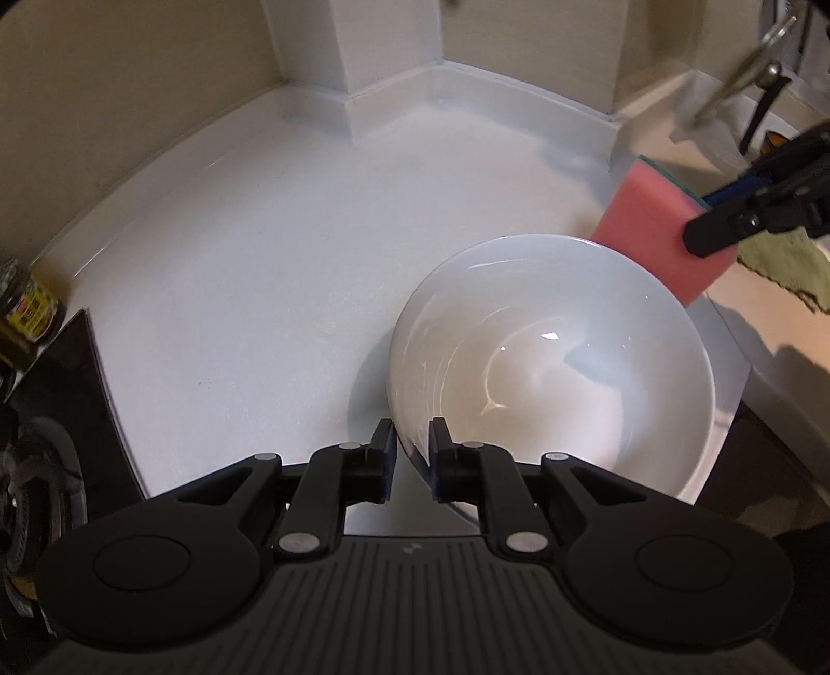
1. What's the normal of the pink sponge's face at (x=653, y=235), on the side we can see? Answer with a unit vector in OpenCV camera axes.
x=-0.69, y=0.53, z=-0.49
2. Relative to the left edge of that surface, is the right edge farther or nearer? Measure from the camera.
nearer
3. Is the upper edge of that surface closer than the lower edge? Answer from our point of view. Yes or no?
yes
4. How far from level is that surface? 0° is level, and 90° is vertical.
79°
